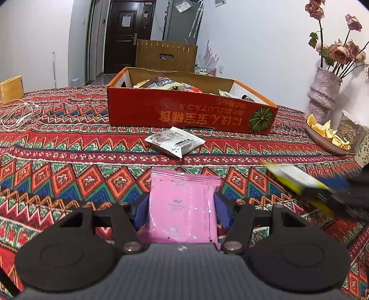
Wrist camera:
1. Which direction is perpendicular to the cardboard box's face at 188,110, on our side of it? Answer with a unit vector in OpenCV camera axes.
(0.17, 0.62, -0.77)
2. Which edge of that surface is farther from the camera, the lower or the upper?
lower
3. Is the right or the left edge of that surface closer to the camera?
left
